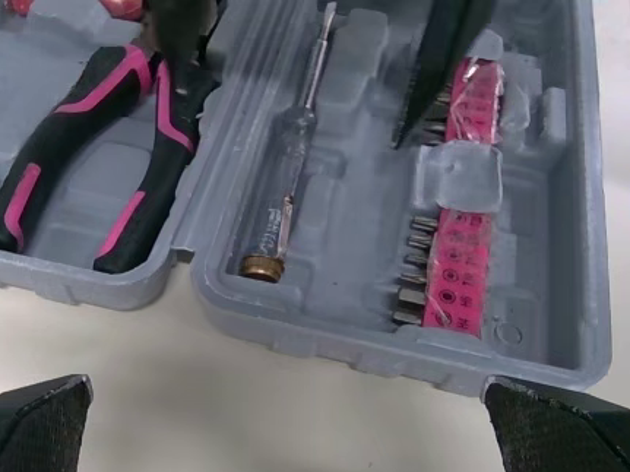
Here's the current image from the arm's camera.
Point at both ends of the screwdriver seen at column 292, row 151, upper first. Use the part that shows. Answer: column 331, row 1 and column 258, row 280
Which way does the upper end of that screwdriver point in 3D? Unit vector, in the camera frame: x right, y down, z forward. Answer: (0.16, -0.78, 0.61)
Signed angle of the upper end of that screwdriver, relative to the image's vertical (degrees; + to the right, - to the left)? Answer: 15
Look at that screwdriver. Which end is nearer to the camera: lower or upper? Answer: Lower.
